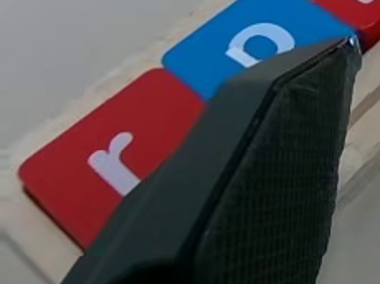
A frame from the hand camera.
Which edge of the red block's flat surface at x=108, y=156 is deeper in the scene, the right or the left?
the left edge

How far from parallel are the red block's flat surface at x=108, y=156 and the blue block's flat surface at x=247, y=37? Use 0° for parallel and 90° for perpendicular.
2°

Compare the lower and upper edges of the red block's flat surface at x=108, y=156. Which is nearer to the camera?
the lower edge

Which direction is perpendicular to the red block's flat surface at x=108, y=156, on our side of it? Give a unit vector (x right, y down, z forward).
(-0.37, -0.52, -0.77)

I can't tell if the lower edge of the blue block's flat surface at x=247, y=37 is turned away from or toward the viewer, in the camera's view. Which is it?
toward

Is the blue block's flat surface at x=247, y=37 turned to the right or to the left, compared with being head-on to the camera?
left

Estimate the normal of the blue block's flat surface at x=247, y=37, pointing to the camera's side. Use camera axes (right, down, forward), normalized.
(-0.35, -0.54, -0.76)

